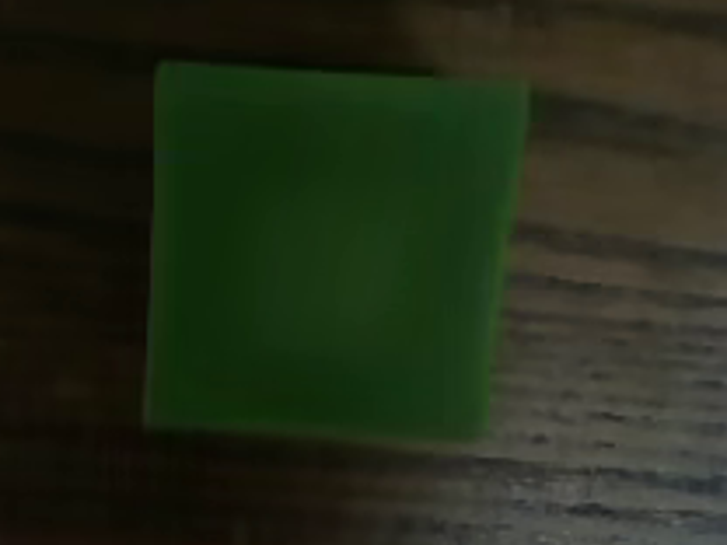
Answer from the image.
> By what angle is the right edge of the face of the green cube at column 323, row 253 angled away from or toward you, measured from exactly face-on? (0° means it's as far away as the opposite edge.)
Away by 5°.
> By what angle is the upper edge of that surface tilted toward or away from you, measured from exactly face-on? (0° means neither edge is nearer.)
Toward by 5°.
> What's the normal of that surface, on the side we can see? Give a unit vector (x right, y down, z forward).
(0.13, 0.11, -0.99)
